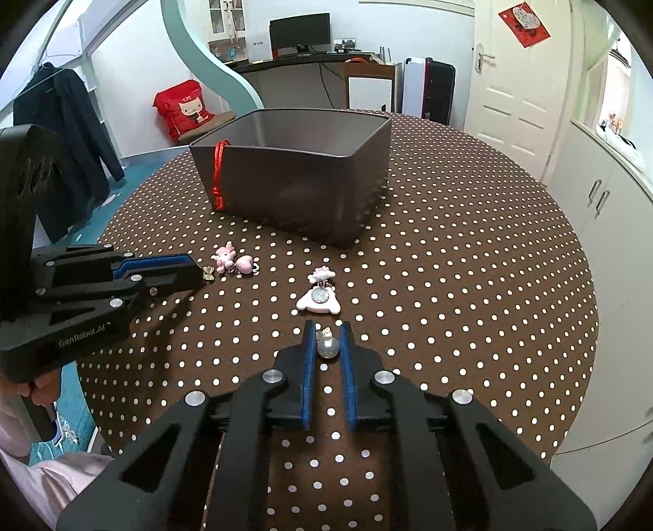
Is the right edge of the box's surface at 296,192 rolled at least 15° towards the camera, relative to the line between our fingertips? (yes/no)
yes

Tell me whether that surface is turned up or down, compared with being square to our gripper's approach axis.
down

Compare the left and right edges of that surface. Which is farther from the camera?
left

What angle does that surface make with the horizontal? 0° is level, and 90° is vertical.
90°

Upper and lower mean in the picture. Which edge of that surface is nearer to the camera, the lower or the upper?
upper

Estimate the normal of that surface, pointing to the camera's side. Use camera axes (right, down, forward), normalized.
[-0.45, 0.70, -0.55]

